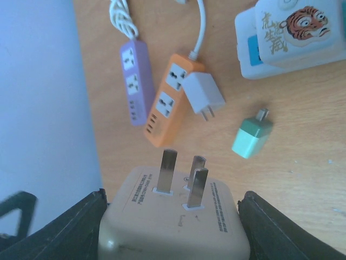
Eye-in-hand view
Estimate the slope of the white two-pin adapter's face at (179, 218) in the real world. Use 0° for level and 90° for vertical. 89°
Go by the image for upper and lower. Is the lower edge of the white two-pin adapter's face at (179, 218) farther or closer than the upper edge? Closer
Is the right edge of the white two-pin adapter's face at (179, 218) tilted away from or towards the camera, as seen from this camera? Away from the camera
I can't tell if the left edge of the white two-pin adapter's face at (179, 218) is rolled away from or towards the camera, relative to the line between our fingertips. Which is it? Towards the camera
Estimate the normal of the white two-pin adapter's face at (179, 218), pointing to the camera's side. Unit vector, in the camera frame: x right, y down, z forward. (0.16, -0.94, -0.29)
